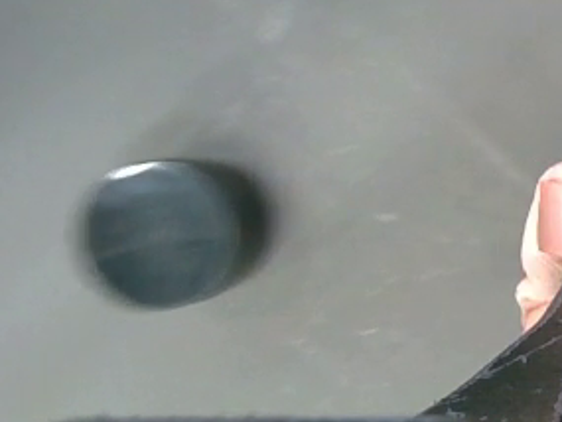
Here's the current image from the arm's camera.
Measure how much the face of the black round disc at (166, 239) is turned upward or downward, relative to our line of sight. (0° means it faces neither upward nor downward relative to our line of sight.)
down by 5°
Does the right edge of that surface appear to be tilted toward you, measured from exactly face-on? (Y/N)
Y
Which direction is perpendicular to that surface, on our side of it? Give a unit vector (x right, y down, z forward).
(-0.30, 0.05, -0.95)
